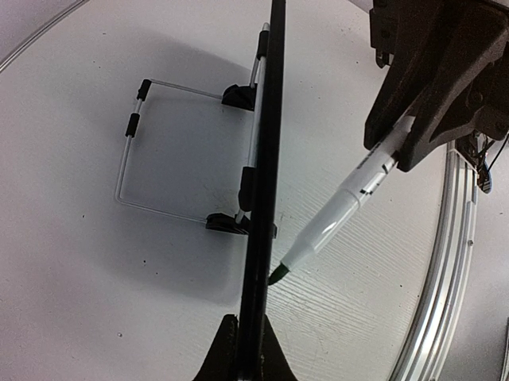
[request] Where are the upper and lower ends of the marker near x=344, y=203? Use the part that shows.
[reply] x=412, y=116 and x=269, y=284
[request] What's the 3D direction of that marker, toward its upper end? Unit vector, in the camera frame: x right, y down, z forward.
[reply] [0.71, -0.67, 0.23]
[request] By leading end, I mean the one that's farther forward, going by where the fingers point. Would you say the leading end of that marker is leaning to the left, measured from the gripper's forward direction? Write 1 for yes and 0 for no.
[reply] 0
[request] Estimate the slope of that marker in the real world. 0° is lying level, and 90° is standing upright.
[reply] 10 degrees
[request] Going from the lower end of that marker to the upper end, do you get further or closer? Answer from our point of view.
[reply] further
